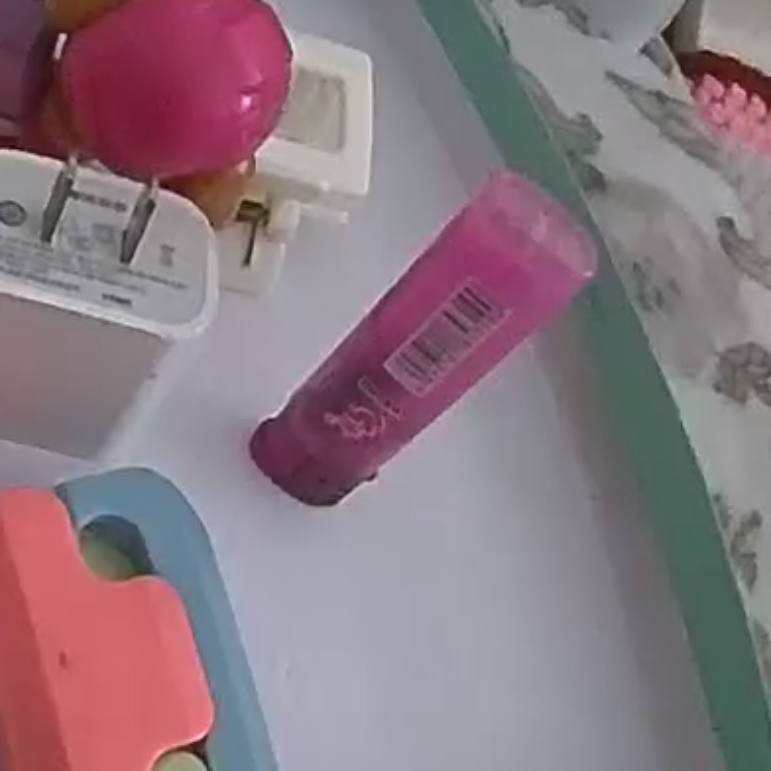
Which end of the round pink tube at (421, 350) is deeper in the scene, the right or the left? Left.
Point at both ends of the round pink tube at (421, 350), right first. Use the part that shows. (561, 205) and (272, 489)
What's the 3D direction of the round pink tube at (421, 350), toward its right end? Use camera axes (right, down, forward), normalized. [0.51, -0.46, -0.73]
